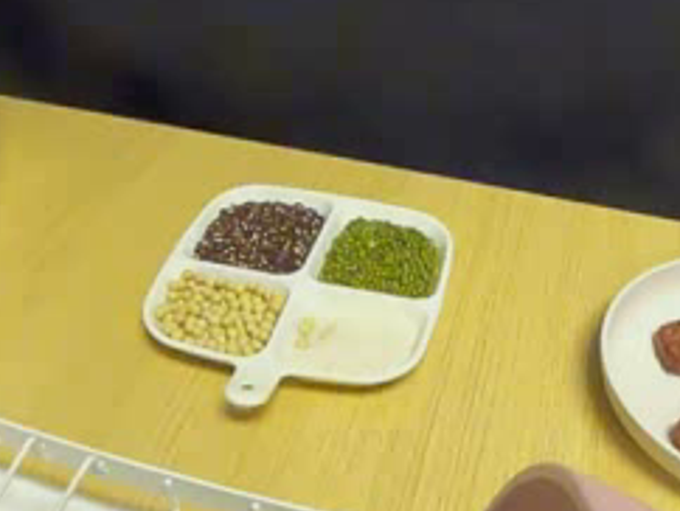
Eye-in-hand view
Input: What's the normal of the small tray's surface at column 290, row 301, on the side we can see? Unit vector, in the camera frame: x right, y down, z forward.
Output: (0.01, -0.75, -0.66)
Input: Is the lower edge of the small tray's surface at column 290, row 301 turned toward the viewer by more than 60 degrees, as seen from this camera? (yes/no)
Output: no
